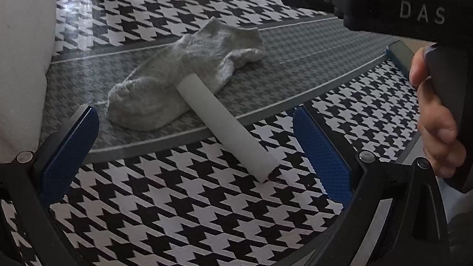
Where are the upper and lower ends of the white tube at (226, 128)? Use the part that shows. (184, 78) and (270, 175)
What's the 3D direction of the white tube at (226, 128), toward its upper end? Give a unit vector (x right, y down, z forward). x=-0.66, y=-0.74, z=0.13
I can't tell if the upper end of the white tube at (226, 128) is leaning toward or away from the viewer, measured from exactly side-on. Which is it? Away from the viewer
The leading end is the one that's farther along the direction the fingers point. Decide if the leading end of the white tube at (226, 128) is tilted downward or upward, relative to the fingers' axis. Upward
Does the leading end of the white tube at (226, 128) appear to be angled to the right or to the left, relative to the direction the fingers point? To the left
